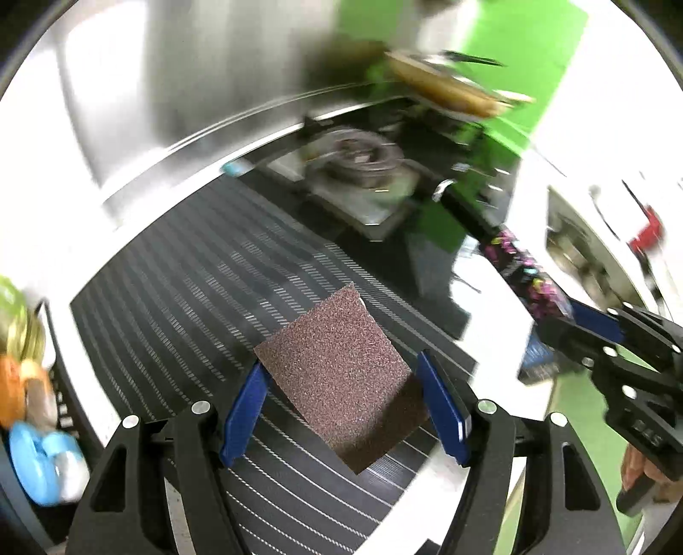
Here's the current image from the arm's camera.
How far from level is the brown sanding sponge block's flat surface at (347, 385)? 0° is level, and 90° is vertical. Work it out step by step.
Normal (right, down, forward): (0.15, -0.19, -0.97)
Up: (0.15, -0.51, -0.85)
Result: 20 degrees
